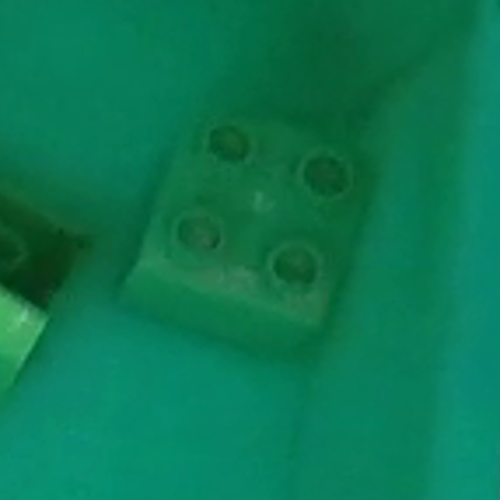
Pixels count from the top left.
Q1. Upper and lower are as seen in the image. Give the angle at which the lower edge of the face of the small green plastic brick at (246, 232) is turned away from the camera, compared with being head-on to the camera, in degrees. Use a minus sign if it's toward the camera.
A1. -7

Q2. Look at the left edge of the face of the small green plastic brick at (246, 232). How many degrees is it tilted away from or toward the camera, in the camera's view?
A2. toward the camera by 10°

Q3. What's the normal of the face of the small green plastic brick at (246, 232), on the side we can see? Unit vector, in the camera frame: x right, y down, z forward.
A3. [0.18, -0.10, -0.98]

